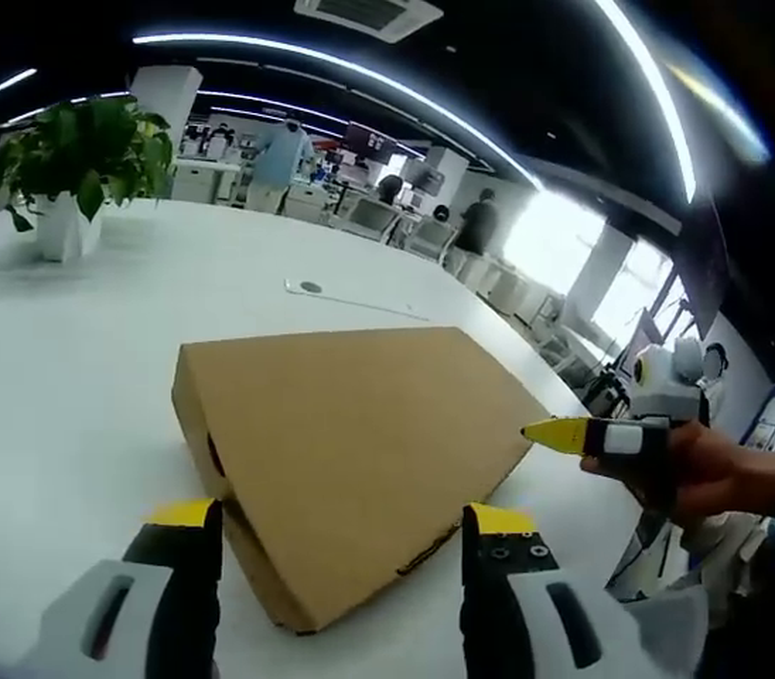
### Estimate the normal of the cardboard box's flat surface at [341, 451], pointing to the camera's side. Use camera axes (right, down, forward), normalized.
(0.43, -0.78, -0.45)

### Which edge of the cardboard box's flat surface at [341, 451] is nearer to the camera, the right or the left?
left

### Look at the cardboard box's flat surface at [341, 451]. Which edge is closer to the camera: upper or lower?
lower

